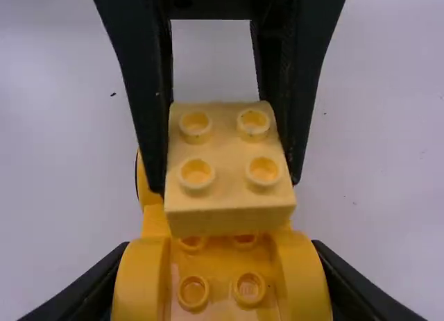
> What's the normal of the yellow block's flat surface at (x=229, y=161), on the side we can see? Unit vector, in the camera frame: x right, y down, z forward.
[0.00, -0.53, -0.84]
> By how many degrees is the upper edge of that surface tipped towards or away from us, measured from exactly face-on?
away by 32°
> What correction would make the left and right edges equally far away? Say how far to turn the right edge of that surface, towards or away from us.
turn it towards us by 2°
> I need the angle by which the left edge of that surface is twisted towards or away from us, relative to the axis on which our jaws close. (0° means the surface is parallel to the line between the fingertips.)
towards by 1°
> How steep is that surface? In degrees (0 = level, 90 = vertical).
6°
